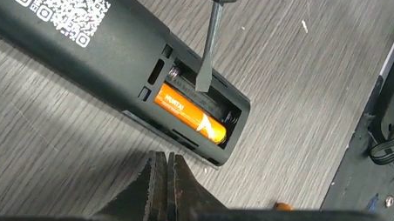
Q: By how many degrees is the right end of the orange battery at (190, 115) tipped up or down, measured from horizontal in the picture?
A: Down by 36°
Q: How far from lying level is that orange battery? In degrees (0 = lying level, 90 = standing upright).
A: 0°
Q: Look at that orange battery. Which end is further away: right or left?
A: The right end
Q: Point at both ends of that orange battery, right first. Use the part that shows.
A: (224, 139) and (158, 91)
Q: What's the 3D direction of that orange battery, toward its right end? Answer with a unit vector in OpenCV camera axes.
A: [0.66, 0.50, 0.56]
